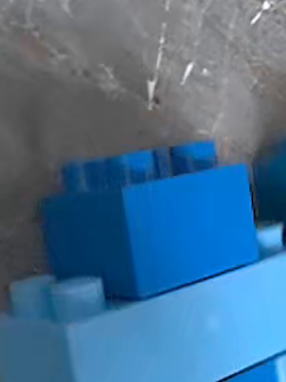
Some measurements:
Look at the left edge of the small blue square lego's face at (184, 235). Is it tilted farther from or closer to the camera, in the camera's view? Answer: Closer to the camera
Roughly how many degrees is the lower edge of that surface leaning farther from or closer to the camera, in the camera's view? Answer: Closer to the camera by 4°
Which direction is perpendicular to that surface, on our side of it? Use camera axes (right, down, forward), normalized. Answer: [0.52, -0.10, -0.85]
